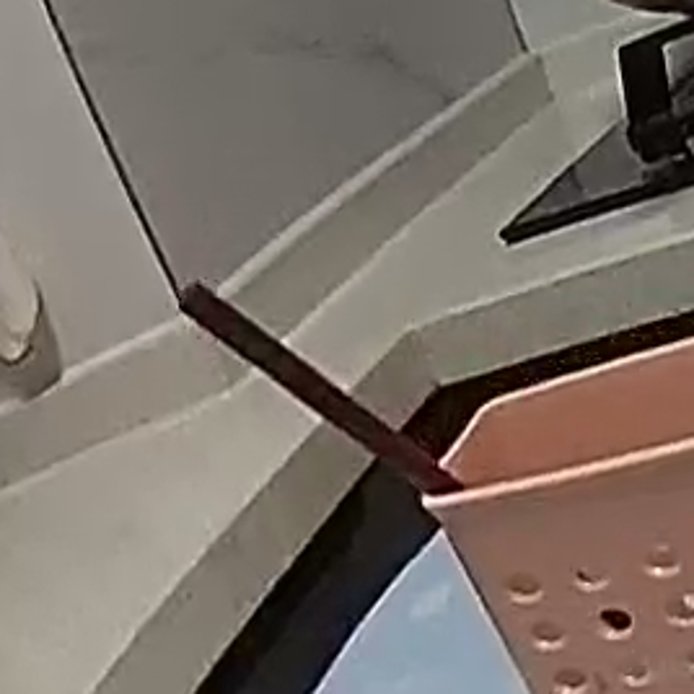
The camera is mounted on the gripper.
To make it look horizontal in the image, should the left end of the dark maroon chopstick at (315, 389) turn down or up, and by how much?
turn it 36 deg down

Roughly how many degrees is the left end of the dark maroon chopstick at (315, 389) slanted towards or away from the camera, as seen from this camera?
12 deg towards the camera

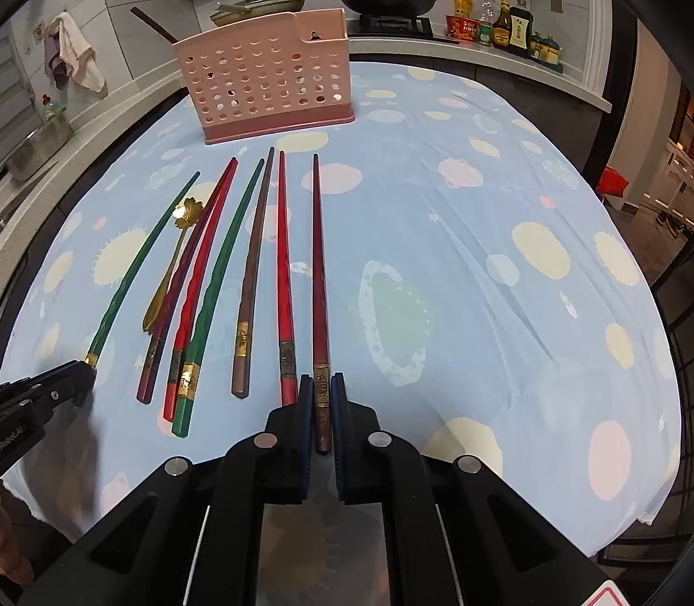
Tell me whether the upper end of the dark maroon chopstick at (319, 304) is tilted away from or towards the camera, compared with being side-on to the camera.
away from the camera

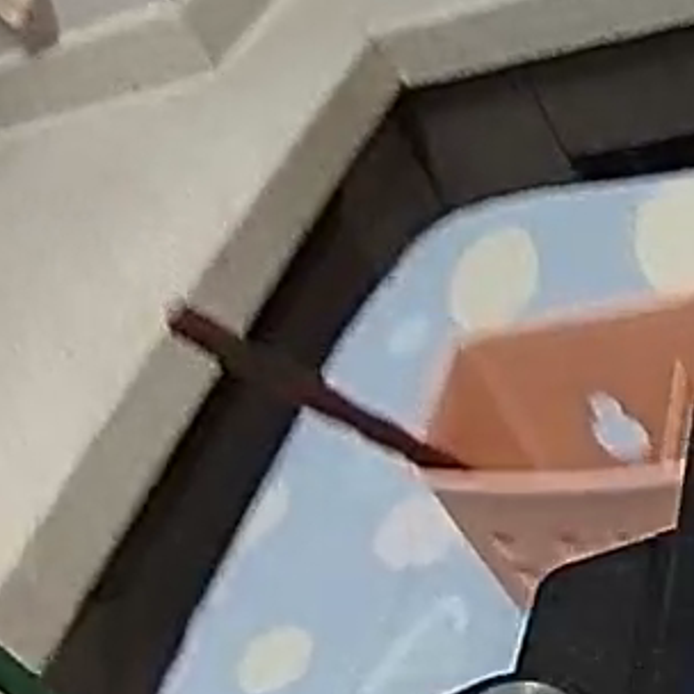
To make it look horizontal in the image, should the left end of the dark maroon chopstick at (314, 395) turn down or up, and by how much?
turn it 29 deg down

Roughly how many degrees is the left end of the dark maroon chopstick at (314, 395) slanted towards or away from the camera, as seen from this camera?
26 deg towards the camera

